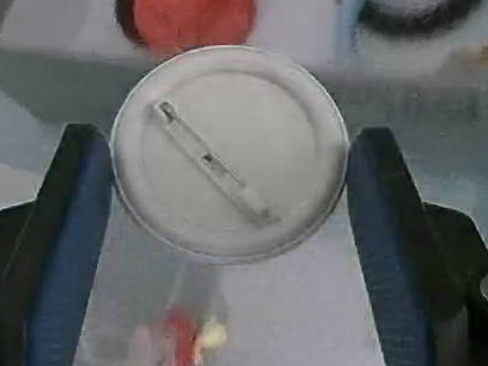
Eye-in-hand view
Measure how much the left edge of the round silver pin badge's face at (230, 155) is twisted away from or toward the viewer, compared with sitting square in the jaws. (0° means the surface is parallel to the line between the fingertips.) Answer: Away by 1 degree
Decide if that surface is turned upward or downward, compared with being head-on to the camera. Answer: Up
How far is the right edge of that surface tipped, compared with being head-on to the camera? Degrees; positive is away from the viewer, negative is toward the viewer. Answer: -1
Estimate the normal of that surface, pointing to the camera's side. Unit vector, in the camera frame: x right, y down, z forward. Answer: x=0.00, y=-0.19, z=-0.98
